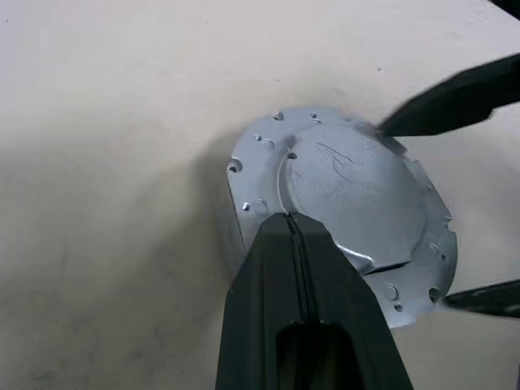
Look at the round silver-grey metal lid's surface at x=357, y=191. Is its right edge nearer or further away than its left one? Further away.
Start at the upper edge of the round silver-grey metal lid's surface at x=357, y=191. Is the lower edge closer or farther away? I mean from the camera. Closer.
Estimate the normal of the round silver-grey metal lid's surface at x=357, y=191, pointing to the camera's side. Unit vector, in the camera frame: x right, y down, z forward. (0.23, -0.53, -0.82)
